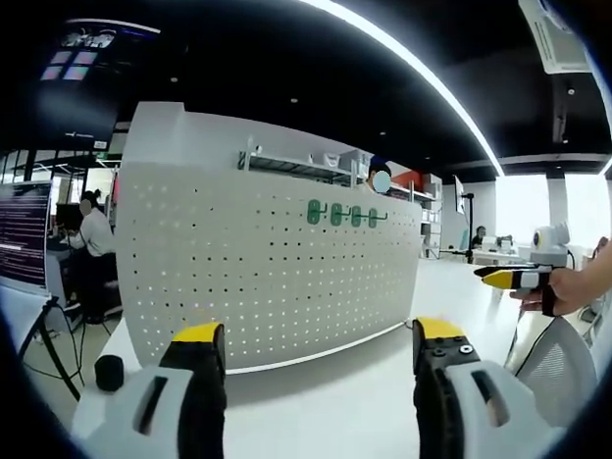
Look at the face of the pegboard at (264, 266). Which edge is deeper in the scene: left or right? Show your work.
Normal (right, down, forward): x=0.46, y=0.05, z=-0.89
Result: Right
